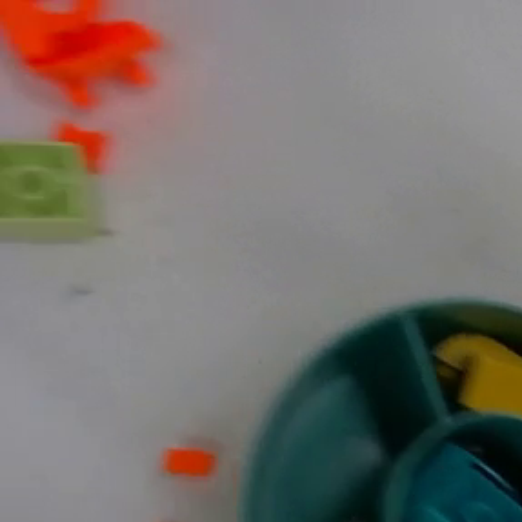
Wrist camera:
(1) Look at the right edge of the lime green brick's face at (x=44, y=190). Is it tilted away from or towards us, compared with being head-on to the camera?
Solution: Towards
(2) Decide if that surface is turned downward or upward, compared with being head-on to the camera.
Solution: Up
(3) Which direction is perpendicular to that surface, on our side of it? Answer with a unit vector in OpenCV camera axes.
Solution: (-0.09, -0.28, -0.96)
